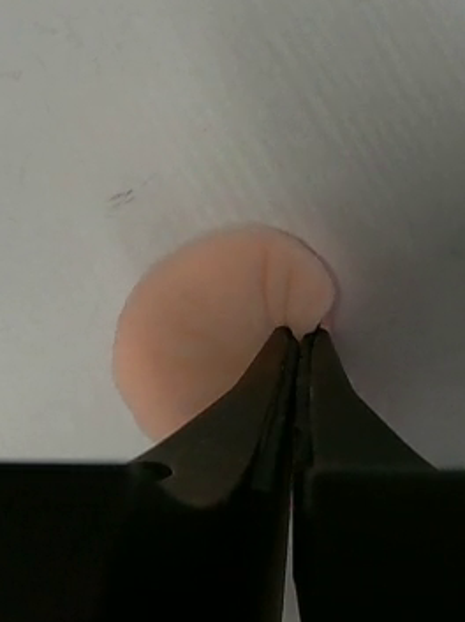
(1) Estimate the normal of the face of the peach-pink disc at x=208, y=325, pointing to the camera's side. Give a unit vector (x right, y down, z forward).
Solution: x=-0.46, y=0.24, z=-0.85
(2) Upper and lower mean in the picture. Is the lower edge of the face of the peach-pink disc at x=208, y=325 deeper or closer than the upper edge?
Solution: Deeper.
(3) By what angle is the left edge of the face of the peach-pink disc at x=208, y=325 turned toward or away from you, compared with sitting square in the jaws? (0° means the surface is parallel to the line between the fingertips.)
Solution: 19° away.
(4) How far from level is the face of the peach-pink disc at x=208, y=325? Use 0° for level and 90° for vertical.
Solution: 3°.
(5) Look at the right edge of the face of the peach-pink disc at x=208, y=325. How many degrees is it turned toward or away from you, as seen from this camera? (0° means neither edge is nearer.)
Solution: 30° toward.
